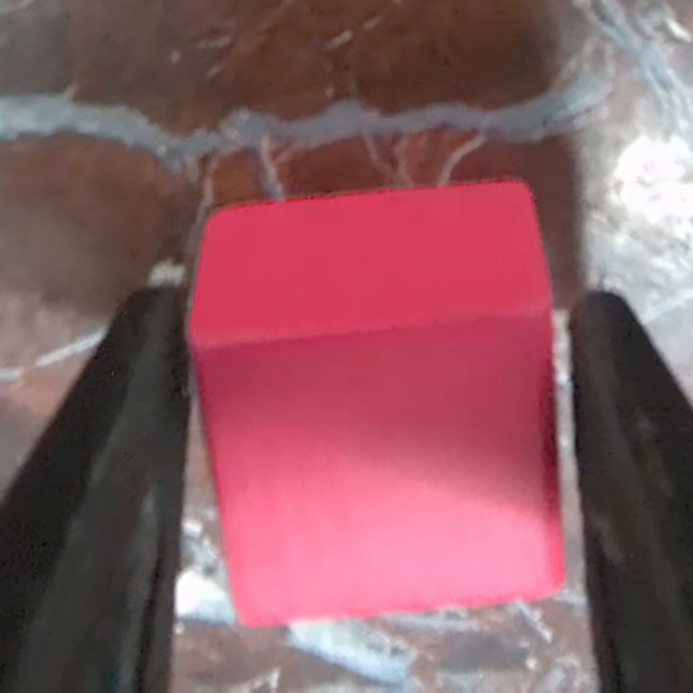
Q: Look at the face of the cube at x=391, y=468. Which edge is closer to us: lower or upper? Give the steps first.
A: Normal (right, down, forward): x=-0.05, y=0.68, z=-0.74
Result: the upper edge
